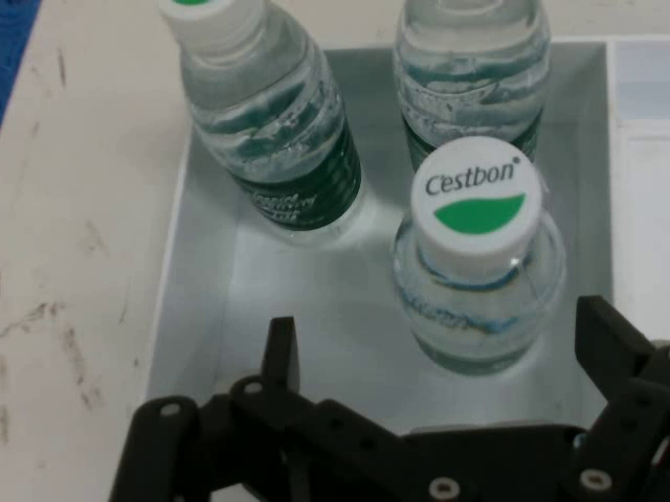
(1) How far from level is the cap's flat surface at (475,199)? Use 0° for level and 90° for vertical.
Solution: 1°
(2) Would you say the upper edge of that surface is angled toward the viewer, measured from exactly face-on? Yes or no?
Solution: No
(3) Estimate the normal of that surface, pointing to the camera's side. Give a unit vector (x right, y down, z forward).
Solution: x=-0.20, y=-0.29, z=-0.94
